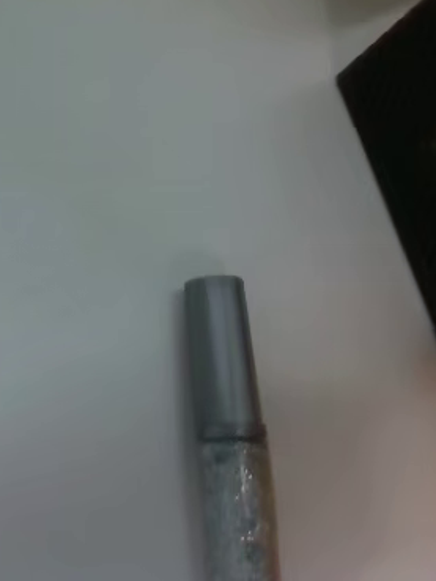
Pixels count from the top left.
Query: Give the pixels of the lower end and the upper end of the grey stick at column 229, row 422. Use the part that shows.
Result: column 246, row 580 and column 214, row 277
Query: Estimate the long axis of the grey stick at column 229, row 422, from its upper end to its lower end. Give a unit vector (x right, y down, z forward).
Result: x=0.09, y=0.97, z=-0.21
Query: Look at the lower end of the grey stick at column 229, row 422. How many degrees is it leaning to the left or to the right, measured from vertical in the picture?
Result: Right by 6°.
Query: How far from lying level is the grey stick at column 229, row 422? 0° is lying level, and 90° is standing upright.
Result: 1°.
